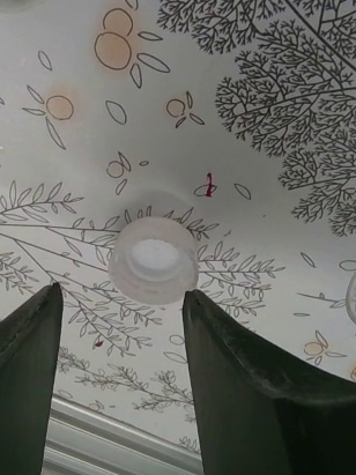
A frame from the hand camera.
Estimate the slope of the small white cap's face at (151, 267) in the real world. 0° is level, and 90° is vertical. 22°
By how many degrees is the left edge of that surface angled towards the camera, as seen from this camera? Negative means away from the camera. 1
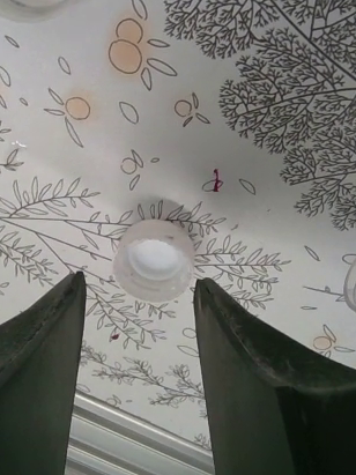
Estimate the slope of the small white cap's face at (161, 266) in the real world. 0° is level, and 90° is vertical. 8°
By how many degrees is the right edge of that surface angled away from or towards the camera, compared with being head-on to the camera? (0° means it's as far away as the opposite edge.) 6° towards
